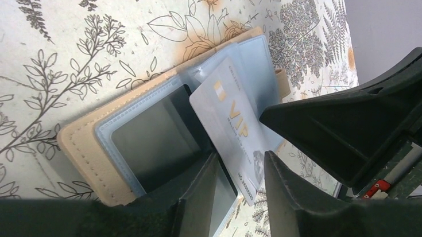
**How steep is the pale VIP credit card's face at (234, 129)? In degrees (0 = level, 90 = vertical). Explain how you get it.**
Normal (right, down, forward): [0.79, -0.06, -0.61]
Up: [0.70, -0.04, -0.71]
Result: 8 degrees

